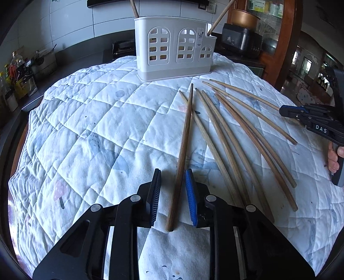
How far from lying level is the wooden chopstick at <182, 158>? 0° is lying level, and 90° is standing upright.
1 degree.

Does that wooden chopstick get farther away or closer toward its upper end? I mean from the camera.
Farther away.

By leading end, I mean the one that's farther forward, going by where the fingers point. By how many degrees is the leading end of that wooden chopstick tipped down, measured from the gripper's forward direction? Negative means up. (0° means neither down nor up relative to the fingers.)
-35

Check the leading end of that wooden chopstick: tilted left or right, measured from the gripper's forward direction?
Right.

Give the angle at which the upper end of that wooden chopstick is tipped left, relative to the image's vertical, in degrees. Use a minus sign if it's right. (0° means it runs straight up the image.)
-9

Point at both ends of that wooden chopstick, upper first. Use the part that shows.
<192, 83> and <170, 231>

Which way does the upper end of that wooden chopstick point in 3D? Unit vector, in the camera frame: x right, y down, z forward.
(0.17, -0.77, 0.62)

